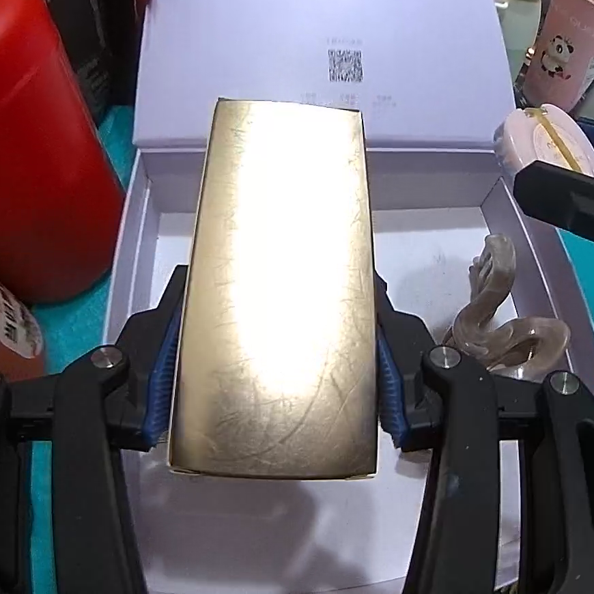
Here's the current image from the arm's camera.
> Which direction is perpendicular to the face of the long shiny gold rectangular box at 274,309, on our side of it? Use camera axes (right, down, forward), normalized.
[0.11, -0.24, -0.96]
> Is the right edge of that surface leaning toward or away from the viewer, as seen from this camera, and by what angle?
Away by 4°
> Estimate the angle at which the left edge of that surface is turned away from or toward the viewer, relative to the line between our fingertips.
Toward by 2°
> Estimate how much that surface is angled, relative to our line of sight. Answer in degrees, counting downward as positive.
-12
